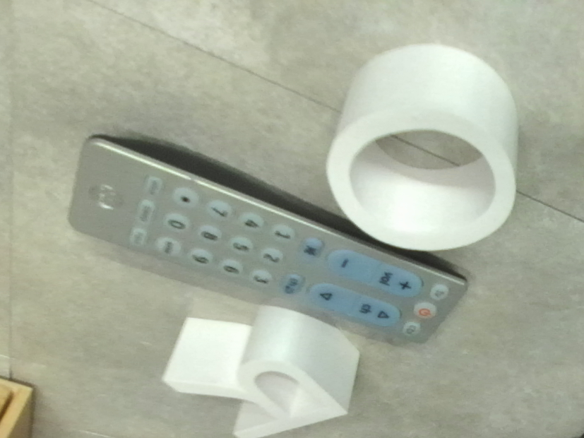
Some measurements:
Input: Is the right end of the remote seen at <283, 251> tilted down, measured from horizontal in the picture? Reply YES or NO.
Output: YES
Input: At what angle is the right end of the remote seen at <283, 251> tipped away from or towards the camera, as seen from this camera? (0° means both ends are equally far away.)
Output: 7 deg away from the camera
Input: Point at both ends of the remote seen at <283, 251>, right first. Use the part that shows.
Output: <455, 317> and <74, 171>
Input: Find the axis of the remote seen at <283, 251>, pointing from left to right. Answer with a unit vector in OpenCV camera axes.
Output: (0.93, 0.36, 0.11)
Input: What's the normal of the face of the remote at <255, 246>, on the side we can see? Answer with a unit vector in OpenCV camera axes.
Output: (-0.14, 0.64, -0.76)
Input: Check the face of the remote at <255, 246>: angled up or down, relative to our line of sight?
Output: down
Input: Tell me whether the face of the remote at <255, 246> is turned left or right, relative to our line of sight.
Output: left
